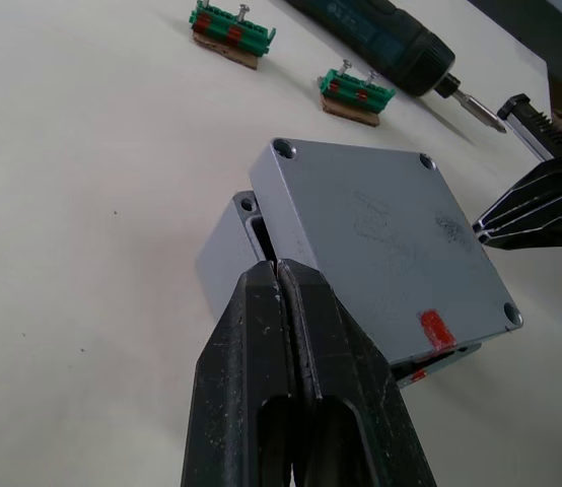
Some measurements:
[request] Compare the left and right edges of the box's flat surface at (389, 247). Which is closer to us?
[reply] Left
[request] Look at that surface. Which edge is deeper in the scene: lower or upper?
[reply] Upper
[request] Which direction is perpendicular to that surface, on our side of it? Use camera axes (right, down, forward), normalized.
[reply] x=0.48, y=-0.47, z=-0.75
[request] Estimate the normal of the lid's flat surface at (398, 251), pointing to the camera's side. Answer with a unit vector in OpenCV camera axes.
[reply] x=0.48, y=-0.47, z=-0.74
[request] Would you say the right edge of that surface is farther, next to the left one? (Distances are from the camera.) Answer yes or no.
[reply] Yes
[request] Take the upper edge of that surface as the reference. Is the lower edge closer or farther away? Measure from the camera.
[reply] Closer
